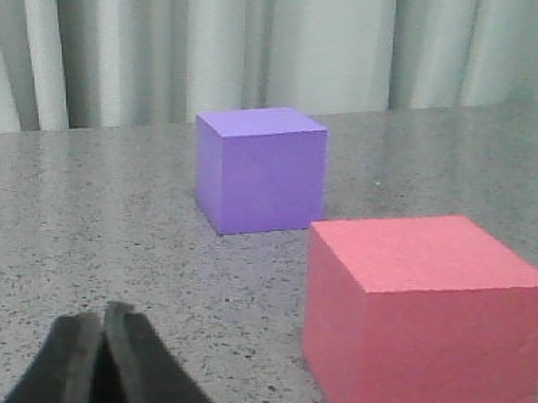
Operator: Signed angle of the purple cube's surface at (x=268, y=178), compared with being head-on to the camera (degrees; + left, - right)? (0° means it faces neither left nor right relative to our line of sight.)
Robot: -20
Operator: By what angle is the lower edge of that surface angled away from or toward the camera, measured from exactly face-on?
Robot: 20 degrees away
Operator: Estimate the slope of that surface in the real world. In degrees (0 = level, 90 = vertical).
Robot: 89 degrees
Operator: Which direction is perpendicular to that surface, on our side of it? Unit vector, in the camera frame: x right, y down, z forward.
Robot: (0.32, 0.36, -0.88)
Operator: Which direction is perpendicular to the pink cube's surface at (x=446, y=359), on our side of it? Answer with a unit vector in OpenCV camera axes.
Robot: (0.22, 0.35, -0.91)
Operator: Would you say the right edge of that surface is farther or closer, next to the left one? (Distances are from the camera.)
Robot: farther
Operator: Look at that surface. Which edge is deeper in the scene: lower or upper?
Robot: lower
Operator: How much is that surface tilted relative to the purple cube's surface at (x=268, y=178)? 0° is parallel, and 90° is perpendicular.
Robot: 6 degrees
